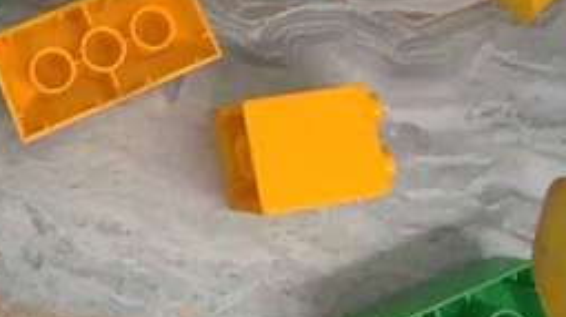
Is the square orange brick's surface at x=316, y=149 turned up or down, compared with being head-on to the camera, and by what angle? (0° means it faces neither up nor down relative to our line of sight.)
Up by 2°.
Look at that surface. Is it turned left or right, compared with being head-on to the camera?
Right.
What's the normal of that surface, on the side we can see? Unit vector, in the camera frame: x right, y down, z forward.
[0.32, -0.02, -0.95]
